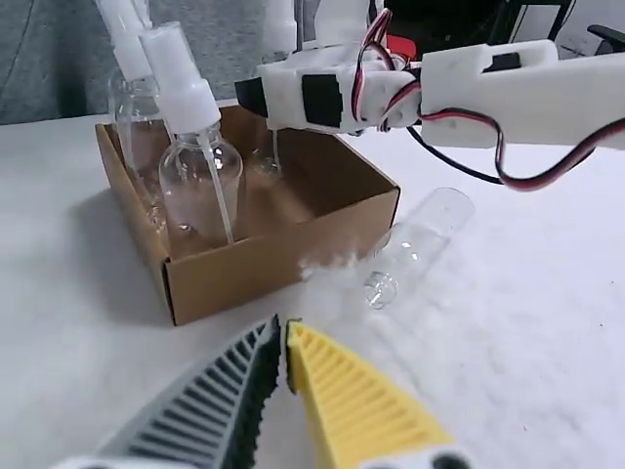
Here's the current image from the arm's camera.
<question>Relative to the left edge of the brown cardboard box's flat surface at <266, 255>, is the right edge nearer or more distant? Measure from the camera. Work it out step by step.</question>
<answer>Normal (right, down, forward): x=0.51, y=0.62, z=-0.60
Result: more distant</answer>
